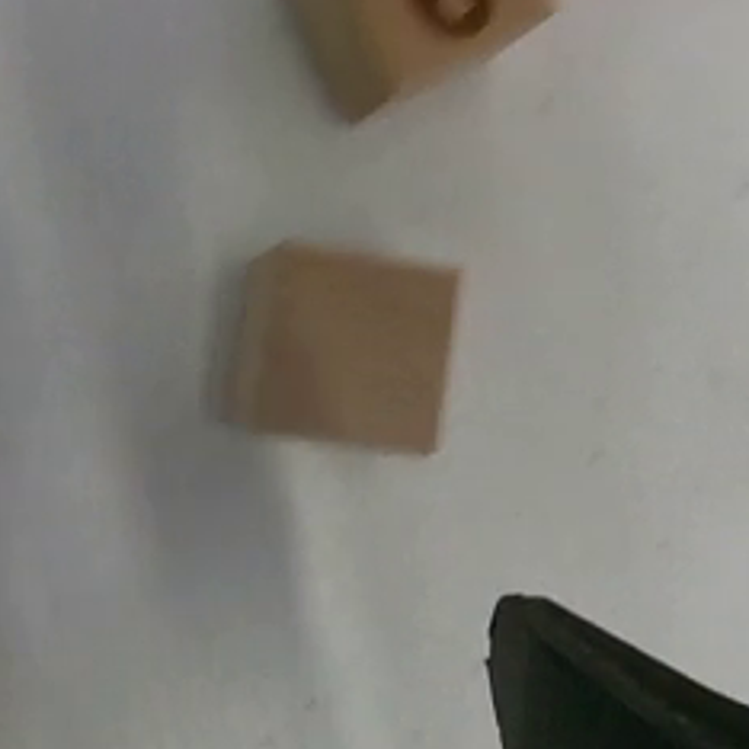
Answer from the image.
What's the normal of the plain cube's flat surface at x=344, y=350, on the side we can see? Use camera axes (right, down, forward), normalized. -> x=0.28, y=-0.01, z=-0.96
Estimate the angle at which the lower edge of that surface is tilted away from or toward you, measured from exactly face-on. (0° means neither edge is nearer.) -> Toward by 2°
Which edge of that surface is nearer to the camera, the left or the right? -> Left
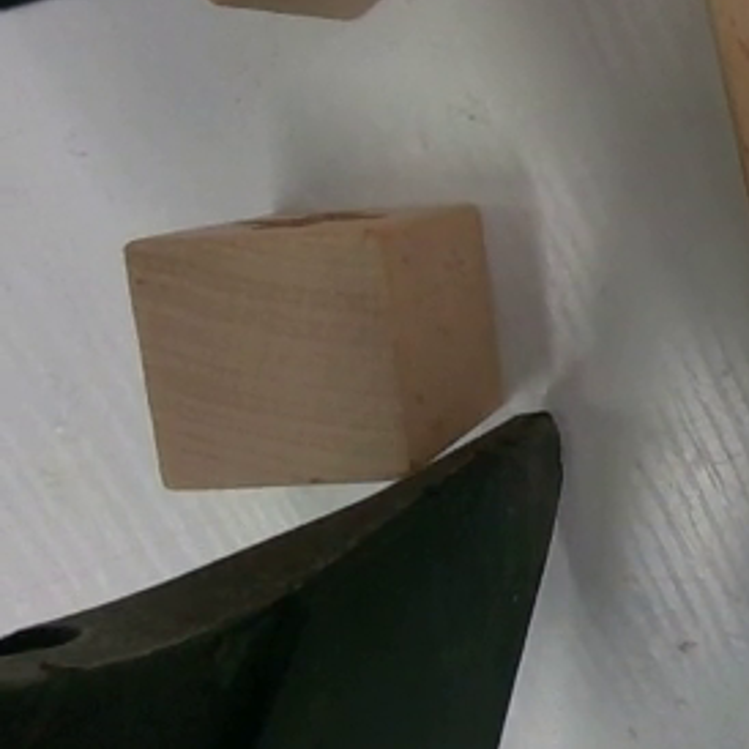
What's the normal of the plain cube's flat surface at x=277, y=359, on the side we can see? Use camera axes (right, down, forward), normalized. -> x=-0.43, y=0.23, z=-0.88
